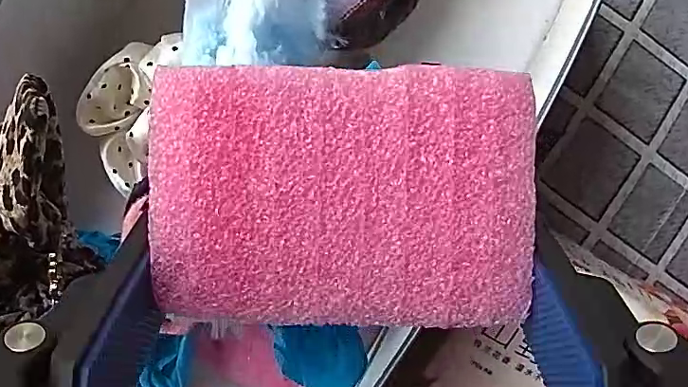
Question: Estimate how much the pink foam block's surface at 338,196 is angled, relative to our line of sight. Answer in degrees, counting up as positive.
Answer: -4

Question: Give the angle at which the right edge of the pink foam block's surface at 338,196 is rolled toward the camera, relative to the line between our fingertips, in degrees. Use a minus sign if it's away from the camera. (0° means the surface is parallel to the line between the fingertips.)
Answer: 3

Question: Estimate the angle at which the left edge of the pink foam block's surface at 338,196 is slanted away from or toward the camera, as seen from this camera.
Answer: away from the camera by 3 degrees

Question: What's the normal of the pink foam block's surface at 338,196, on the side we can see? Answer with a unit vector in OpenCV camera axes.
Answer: [-0.04, 0.06, -1.00]

